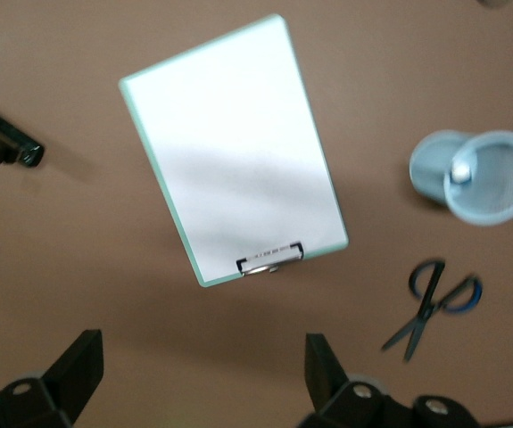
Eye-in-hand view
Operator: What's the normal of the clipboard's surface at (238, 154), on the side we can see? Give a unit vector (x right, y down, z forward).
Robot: (-0.02, 0.24, -0.97)
